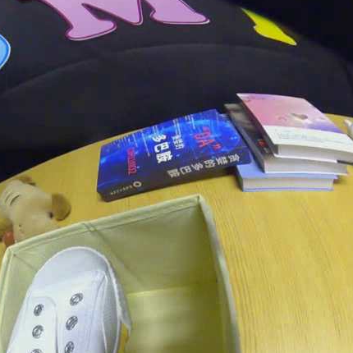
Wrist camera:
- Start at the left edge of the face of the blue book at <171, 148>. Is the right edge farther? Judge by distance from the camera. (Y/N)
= N
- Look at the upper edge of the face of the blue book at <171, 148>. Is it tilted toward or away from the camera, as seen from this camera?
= away
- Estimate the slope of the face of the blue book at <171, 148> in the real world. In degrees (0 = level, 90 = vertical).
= 7°
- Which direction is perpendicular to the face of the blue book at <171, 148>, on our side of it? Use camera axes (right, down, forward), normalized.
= x=-0.36, y=-0.70, z=-0.61
